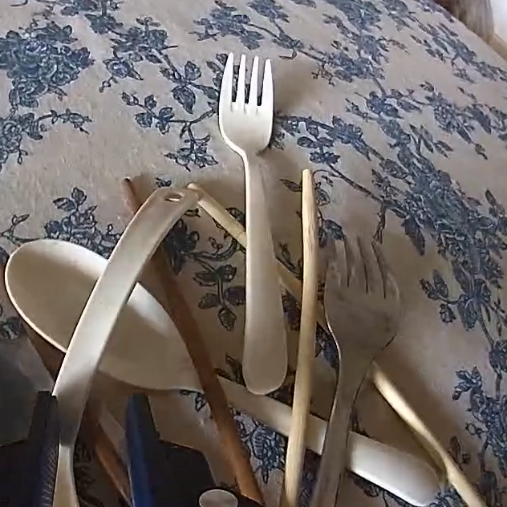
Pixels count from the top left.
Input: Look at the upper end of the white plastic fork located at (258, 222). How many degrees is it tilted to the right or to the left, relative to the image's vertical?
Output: 5 deg to the left
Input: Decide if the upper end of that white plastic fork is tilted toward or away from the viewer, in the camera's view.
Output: away from the viewer
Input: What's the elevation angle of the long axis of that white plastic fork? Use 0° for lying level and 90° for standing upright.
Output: 4 deg
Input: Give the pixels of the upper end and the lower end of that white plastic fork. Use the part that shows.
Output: (236, 52) and (266, 393)
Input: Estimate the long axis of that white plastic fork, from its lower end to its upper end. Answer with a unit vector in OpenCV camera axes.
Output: [-0.05, -0.80, 0.60]
